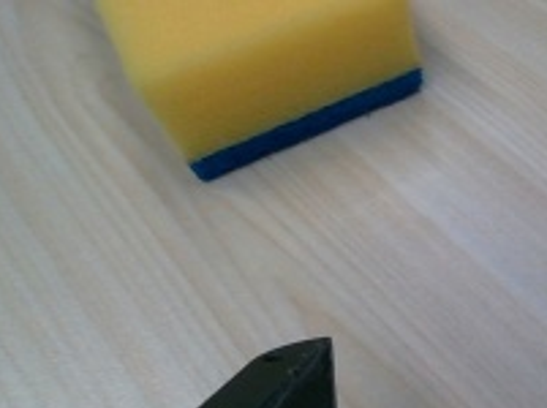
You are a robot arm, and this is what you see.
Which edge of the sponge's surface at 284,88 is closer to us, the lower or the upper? upper
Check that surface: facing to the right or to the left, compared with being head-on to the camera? right
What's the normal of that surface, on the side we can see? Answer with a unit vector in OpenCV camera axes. x=0.32, y=0.65, z=-0.69
